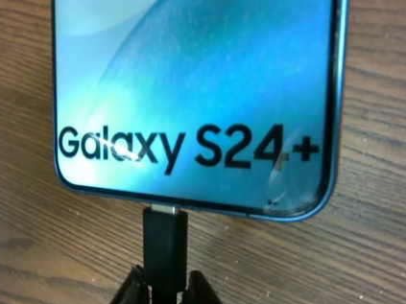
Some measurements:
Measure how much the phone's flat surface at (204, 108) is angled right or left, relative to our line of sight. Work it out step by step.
Normal (right, down, forward): [-0.29, 0.05, -0.96]
Result: left by 16°
